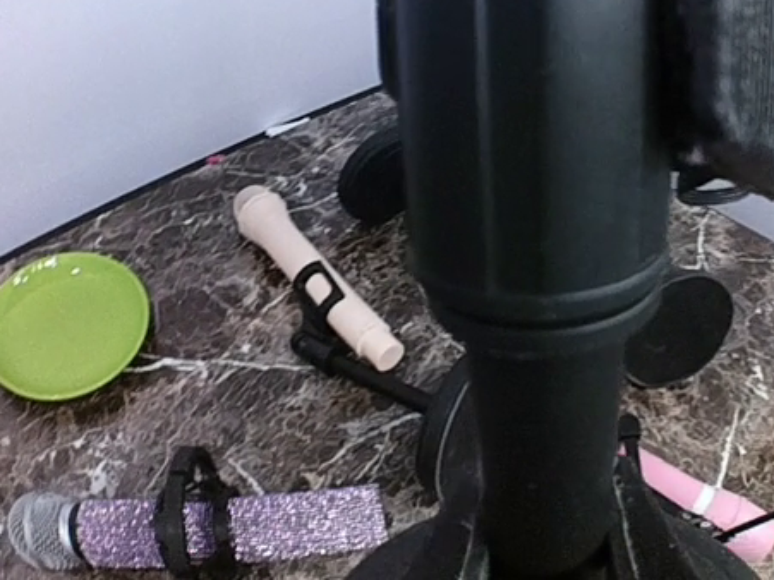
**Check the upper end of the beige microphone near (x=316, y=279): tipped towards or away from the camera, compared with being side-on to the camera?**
away from the camera

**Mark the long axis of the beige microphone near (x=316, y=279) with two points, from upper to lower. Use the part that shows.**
(x=240, y=191) and (x=396, y=363)

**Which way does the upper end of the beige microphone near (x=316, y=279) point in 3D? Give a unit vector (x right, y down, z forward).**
x=-0.59, y=-0.56, z=0.58

